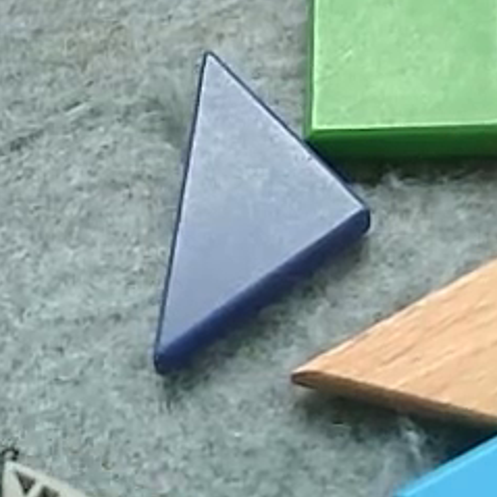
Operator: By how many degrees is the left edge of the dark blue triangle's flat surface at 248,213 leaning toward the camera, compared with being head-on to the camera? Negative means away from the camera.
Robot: -5
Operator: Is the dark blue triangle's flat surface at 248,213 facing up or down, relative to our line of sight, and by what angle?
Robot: up by 28 deg
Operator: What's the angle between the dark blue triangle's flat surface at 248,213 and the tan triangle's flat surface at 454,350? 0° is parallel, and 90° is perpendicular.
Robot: 0 deg
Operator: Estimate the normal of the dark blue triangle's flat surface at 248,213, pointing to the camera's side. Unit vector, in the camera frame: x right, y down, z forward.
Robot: [-0.08, -0.43, -0.90]
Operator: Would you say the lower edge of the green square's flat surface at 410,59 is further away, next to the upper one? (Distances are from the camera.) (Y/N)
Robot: N
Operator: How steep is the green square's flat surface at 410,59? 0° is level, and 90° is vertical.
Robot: 0 deg
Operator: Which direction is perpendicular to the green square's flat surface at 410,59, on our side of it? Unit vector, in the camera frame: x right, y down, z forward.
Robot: [-0.09, -0.44, -0.89]
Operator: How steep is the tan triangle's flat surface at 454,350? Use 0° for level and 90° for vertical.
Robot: 1 deg
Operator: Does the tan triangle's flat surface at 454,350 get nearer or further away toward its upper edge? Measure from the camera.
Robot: further away
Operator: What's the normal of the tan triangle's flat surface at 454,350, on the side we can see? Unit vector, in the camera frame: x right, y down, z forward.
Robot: [-0.08, -0.43, -0.90]
